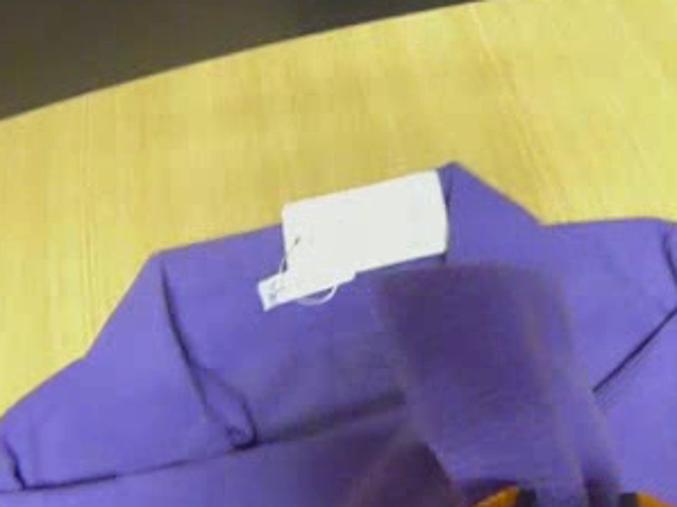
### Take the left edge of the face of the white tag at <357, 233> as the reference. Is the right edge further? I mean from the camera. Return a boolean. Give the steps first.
Normal (right, down, forward): [-0.20, -0.43, -0.88]
Result: False

